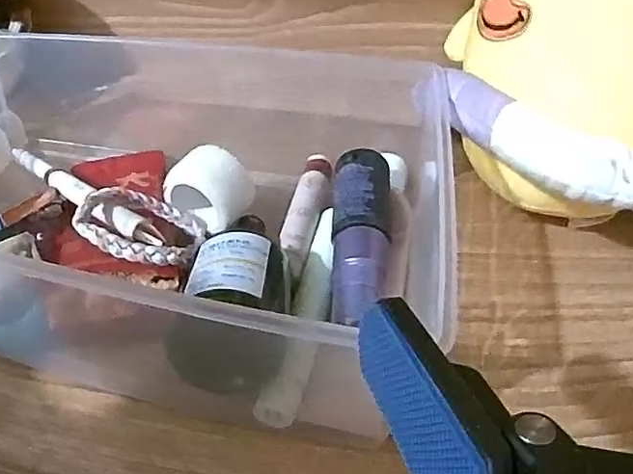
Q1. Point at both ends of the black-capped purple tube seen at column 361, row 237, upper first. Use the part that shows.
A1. column 362, row 148 and column 356, row 325

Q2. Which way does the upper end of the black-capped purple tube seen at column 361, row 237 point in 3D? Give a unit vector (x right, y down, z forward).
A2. (0.06, -0.85, 0.51)

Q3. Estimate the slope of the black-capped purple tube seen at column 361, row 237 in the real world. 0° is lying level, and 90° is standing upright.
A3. 14°

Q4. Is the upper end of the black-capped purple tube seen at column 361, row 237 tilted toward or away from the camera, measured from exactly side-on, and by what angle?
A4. 32° away

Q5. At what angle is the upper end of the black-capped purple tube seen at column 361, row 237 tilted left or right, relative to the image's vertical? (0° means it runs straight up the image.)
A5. 2° right

